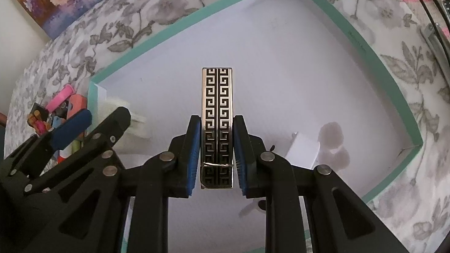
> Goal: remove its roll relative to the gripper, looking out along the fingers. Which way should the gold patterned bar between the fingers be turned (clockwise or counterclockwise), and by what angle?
Turn it 1° counterclockwise
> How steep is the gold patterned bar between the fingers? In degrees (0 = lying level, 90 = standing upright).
5°
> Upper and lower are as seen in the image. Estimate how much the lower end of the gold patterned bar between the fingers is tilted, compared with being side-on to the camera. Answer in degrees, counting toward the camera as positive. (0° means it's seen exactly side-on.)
5
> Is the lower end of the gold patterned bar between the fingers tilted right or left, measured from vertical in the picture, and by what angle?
1° left
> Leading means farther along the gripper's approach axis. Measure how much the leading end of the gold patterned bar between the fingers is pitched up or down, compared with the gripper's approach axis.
53° up
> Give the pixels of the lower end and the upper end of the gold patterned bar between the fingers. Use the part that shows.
(x=216, y=188) and (x=217, y=68)
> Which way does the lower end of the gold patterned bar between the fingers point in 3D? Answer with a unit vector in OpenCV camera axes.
[0.00, 1.00, -0.09]
